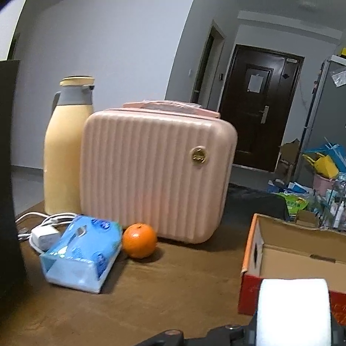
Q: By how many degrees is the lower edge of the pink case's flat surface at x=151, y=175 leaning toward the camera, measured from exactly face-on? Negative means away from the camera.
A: -14
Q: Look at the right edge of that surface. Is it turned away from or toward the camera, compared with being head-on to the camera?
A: Toward the camera.
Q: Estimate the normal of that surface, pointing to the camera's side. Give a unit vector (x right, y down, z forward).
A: x=-0.32, y=0.21, z=-0.92
